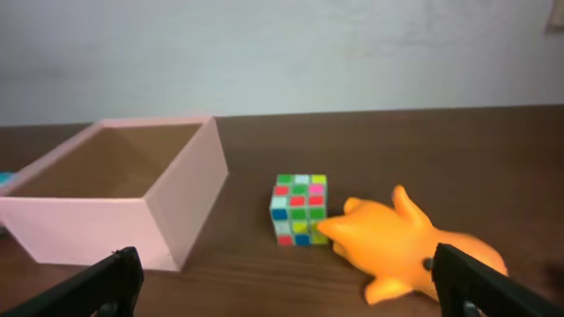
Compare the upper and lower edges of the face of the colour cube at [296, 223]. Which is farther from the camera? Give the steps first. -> Normal (right, down, forward): [-0.10, 0.53, -0.84]
Result: the lower edge
